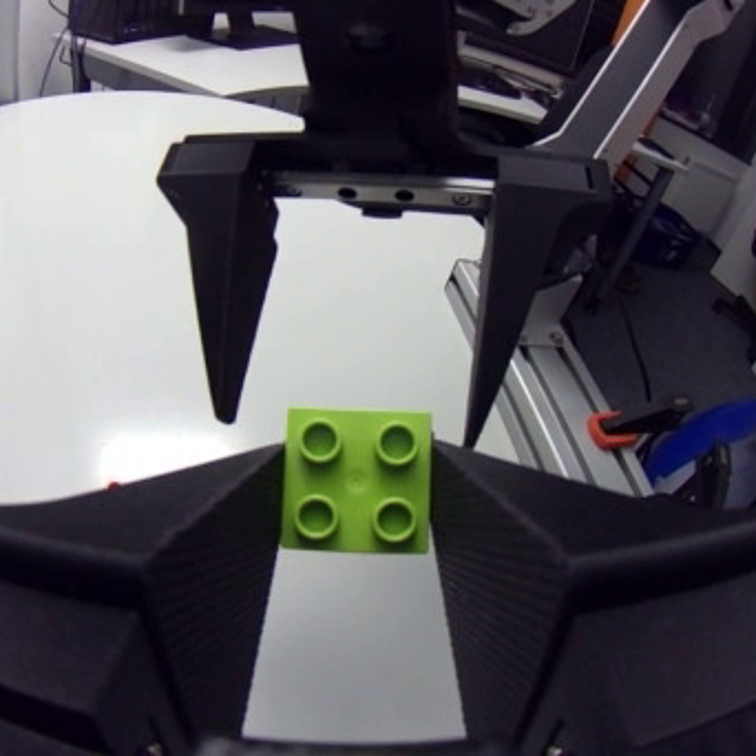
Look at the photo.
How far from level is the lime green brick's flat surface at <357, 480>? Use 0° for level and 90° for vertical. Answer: 34°
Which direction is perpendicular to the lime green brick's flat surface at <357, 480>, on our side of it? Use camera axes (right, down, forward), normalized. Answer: x=0.02, y=-0.19, z=-0.98
